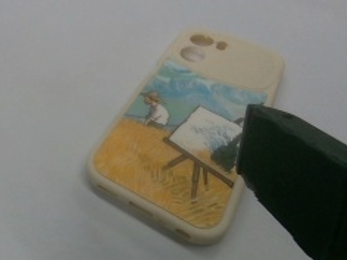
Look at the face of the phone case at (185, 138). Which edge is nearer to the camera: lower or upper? Lower.
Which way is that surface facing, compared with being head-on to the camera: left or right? Right.
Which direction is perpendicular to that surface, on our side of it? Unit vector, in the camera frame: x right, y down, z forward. x=0.18, y=-0.62, z=-0.76
